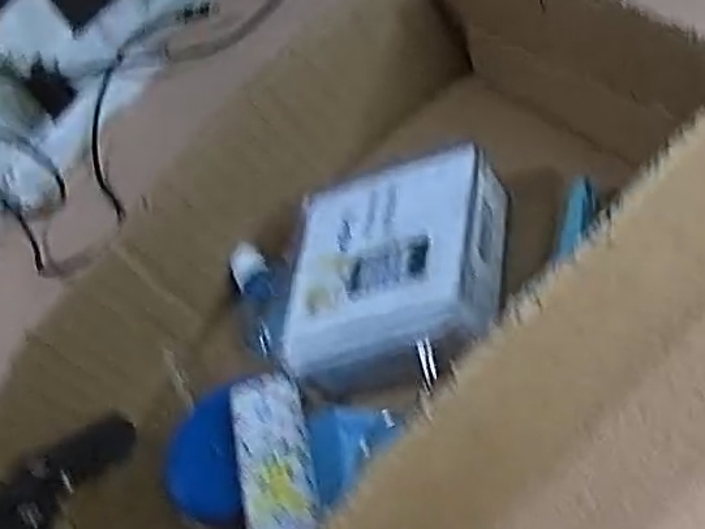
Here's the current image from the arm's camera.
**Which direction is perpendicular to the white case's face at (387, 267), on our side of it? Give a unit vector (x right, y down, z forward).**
[-0.60, -0.49, -0.63]

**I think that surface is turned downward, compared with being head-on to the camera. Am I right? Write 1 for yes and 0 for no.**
0

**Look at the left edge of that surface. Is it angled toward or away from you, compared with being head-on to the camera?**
Away.

